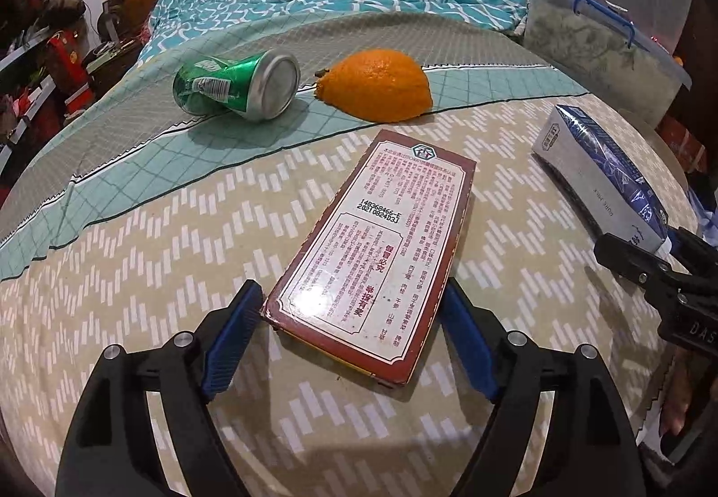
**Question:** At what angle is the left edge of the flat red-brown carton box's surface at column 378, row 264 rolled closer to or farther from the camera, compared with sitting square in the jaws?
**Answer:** 0°

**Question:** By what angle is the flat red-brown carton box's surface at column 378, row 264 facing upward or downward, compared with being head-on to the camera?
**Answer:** 26° upward

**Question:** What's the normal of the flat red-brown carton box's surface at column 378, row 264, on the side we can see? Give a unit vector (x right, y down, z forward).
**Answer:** x=0.03, y=-0.49, z=-0.87

